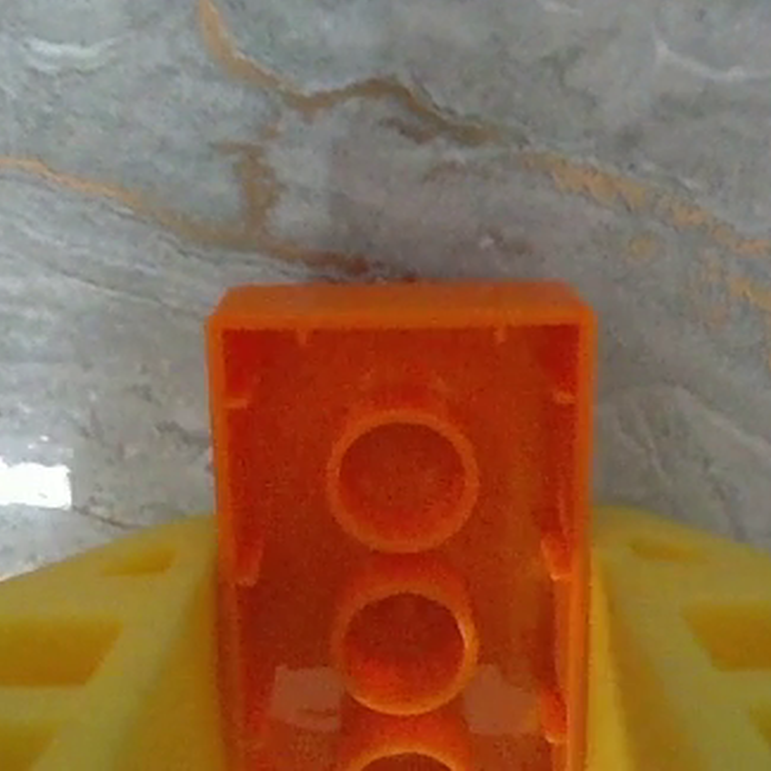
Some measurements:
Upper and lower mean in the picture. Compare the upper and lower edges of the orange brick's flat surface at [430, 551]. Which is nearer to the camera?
upper
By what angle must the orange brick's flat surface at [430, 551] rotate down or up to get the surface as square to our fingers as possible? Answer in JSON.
{"turn": "down", "degrees": 17}
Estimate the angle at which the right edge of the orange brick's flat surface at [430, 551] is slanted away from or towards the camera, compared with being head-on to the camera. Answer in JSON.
{"direction": "away", "degrees": 2}
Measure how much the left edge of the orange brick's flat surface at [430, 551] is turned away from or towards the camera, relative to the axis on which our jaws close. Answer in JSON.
{"direction": "none", "degrees": 0}
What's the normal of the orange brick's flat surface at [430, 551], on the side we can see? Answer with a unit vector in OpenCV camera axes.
x=-0.01, y=0.33, z=-0.94
